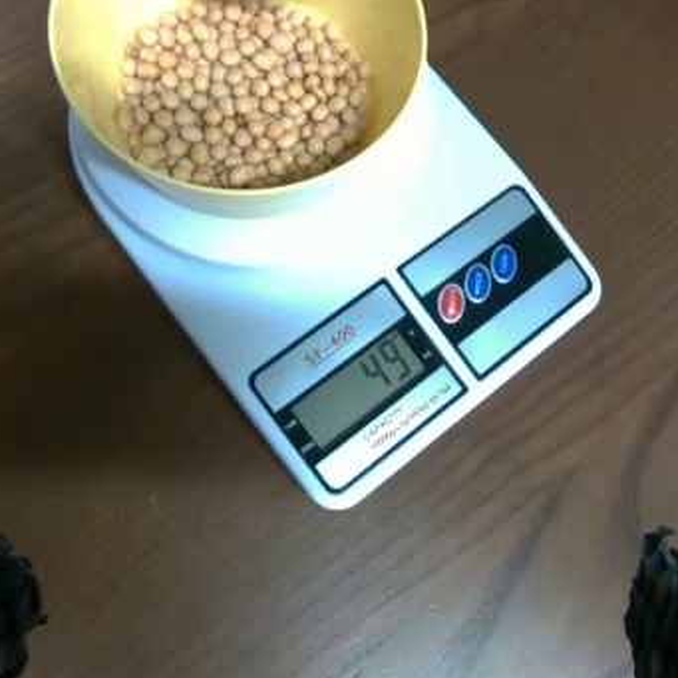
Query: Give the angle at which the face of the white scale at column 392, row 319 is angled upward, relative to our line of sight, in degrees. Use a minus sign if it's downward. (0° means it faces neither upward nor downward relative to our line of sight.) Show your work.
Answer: Normal (right, down, forward): x=0.20, y=-0.17, z=-0.97
Result: 12
